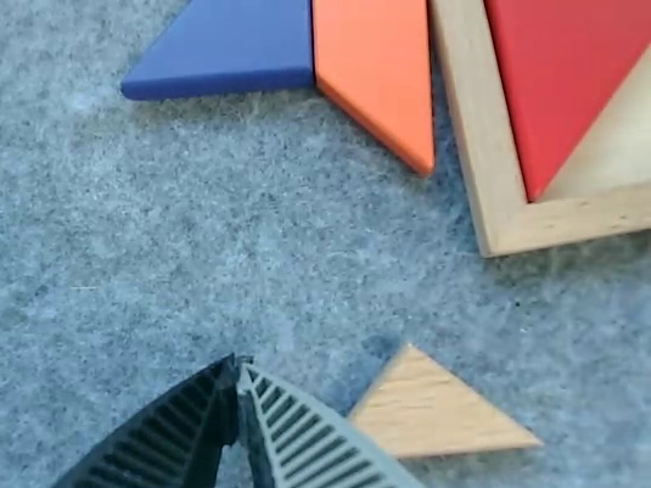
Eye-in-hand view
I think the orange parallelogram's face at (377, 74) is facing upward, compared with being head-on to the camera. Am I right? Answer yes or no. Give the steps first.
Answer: Normal (right, down, forward): x=-0.03, y=-0.13, z=-0.99
Result: Yes.
